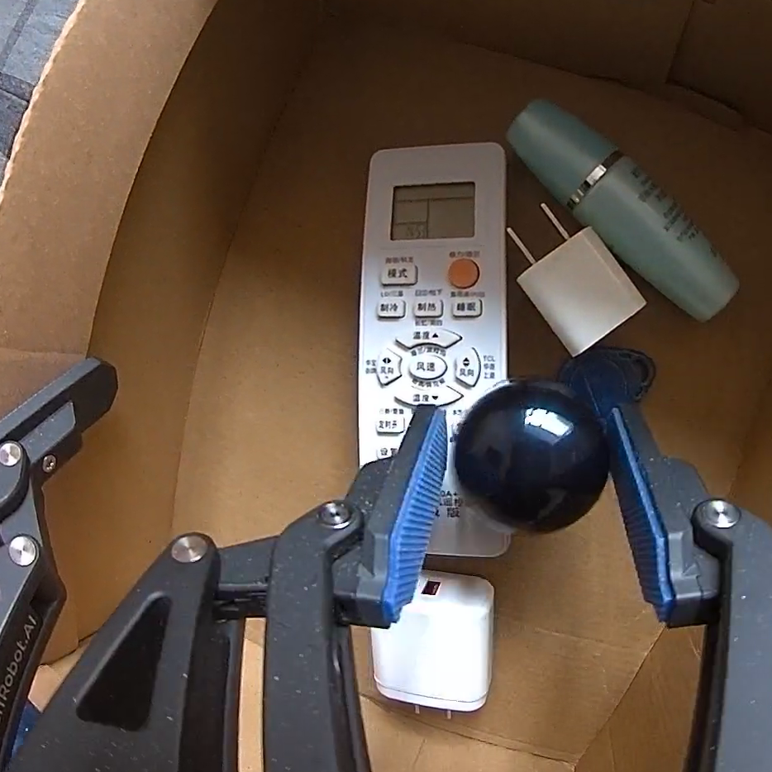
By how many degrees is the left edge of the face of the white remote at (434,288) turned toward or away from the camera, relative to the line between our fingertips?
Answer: Away by 3 deg.
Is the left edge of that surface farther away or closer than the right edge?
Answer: Farther away.
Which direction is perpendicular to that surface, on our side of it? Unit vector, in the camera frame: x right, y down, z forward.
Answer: (-0.32, 0.01, -0.95)
